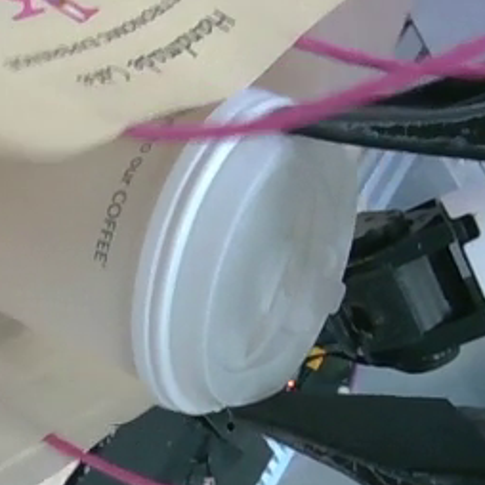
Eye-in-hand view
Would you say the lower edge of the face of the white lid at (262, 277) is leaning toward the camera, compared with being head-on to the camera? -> no
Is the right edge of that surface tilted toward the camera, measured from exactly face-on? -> no
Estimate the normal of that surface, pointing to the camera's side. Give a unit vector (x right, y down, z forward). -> [0.81, 0.26, -0.53]
